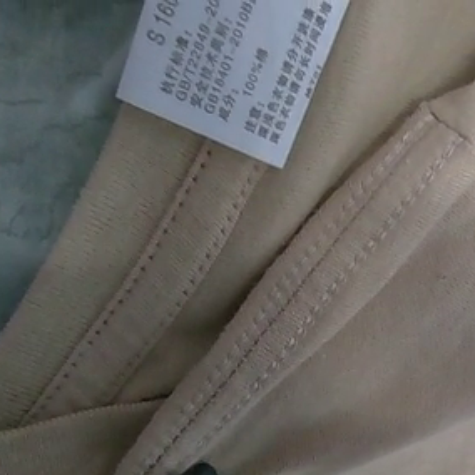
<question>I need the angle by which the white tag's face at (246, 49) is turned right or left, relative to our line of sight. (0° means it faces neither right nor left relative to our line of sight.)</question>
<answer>15 deg right</answer>
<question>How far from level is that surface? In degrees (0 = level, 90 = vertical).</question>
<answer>3 deg</answer>
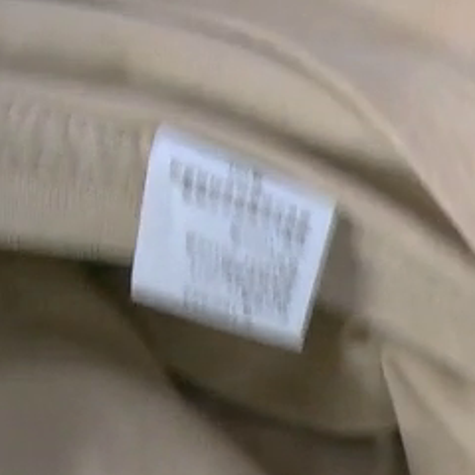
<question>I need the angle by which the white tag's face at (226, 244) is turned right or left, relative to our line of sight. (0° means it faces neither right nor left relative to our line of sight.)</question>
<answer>15 deg left</answer>
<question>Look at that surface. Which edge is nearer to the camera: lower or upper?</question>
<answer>Upper</answer>
